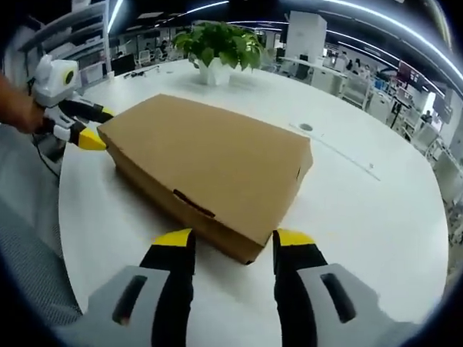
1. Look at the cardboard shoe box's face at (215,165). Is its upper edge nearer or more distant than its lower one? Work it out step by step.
Normal (right, down, forward): (0.02, -0.68, -0.73)
Result: more distant
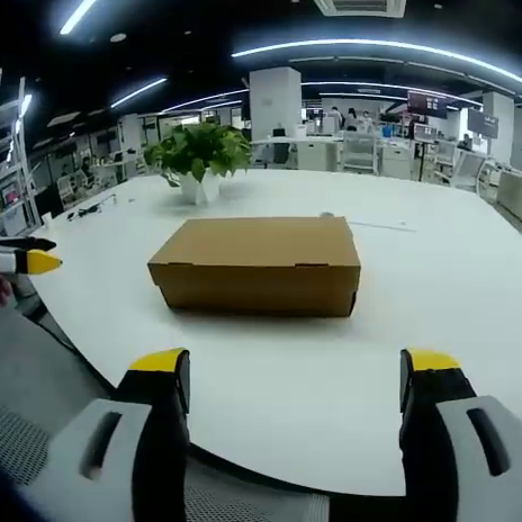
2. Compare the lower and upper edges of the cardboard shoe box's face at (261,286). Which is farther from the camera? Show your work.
Normal (right, down, forward): (-0.17, 0.58, -0.80)
Result: lower
